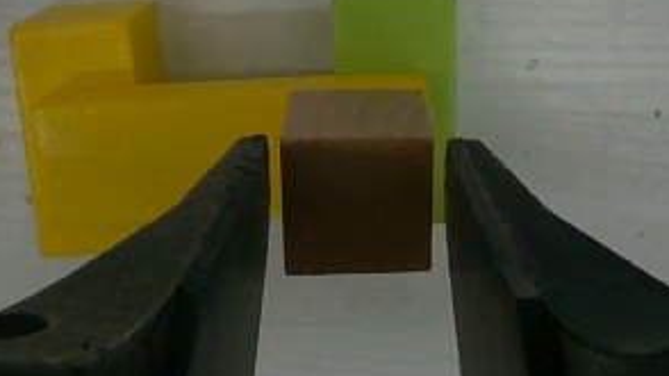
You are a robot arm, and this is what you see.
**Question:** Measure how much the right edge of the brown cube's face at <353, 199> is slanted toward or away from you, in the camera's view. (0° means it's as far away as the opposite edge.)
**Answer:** 0 degrees

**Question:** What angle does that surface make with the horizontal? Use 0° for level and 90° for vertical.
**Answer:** 0 degrees

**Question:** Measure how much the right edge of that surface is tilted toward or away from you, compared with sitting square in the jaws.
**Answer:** 1 degree away

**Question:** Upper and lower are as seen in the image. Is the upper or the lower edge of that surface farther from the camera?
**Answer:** lower

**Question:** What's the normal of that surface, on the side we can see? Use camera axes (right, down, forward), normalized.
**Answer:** (-0.02, 0.37, -0.93)

